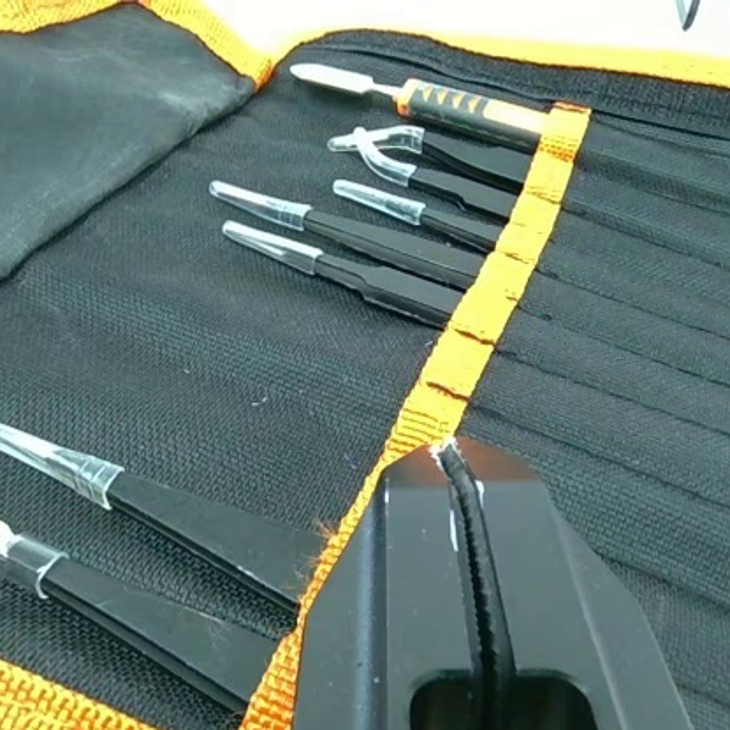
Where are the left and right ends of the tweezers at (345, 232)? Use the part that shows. (209, 187) and (476, 274)
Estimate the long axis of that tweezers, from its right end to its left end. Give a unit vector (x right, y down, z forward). (-0.90, -0.34, 0.27)
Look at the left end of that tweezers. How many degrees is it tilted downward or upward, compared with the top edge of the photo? Up by 18 degrees
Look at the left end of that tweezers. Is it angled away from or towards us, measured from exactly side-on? Away
